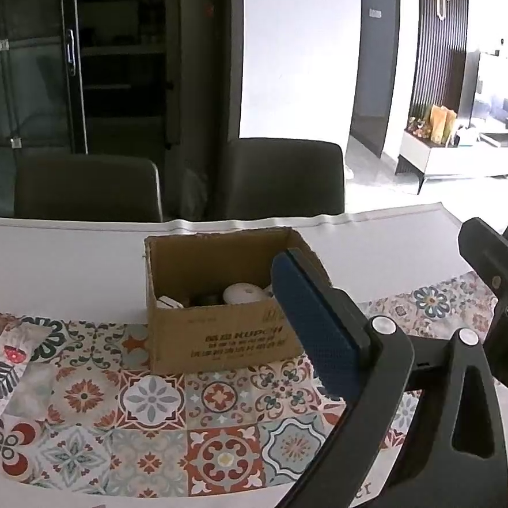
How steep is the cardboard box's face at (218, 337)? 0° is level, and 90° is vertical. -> 89°
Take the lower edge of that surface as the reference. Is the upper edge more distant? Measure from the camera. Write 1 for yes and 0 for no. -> 0
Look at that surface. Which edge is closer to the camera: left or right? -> Left
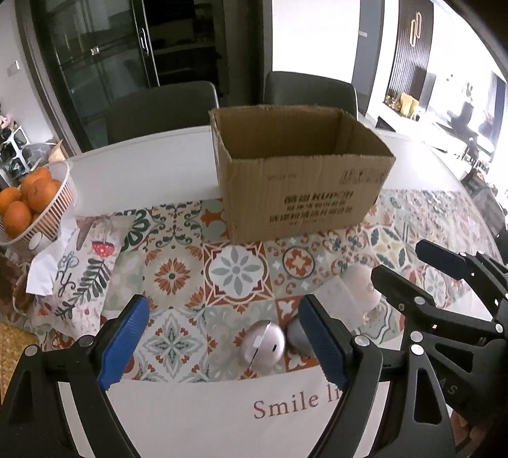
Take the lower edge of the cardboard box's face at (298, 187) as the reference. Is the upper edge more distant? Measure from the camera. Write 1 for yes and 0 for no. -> 0
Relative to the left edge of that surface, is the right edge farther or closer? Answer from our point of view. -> Farther
